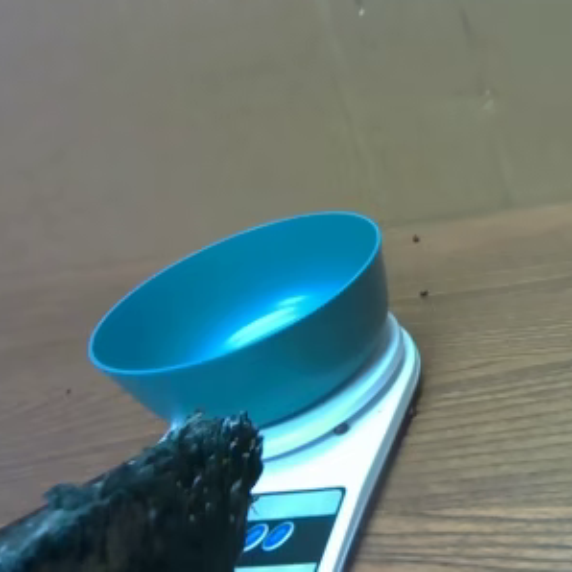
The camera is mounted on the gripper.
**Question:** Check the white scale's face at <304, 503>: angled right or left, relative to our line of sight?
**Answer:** Left

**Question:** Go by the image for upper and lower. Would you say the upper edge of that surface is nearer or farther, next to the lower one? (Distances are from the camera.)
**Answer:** Farther

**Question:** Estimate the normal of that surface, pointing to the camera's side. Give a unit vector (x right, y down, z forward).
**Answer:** [-0.39, -0.80, -0.46]

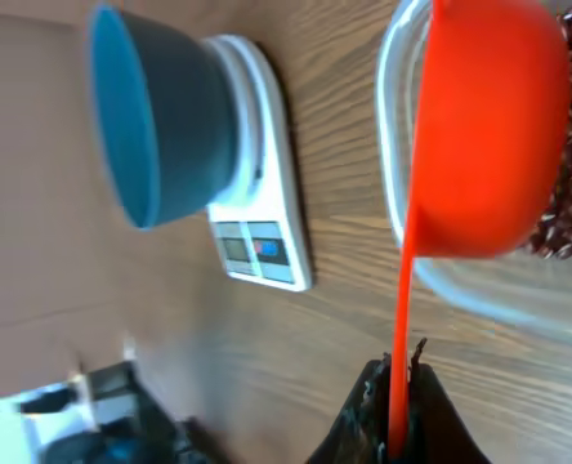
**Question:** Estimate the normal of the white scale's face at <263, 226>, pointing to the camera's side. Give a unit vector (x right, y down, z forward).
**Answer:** [-0.84, 0.26, -0.47]

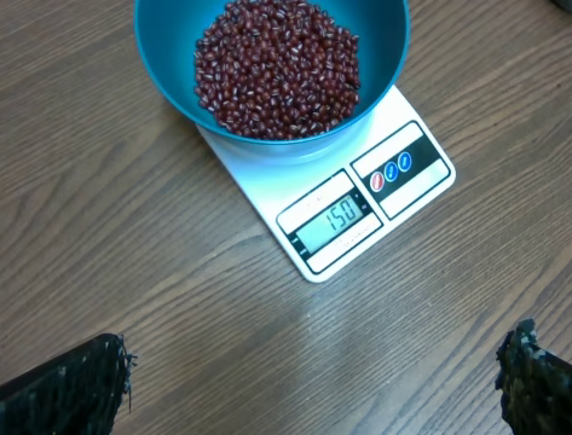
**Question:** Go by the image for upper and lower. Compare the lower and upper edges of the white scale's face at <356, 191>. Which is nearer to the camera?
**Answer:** Lower

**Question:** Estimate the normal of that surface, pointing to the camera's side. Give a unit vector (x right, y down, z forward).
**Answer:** [0.06, -0.08, -0.99]

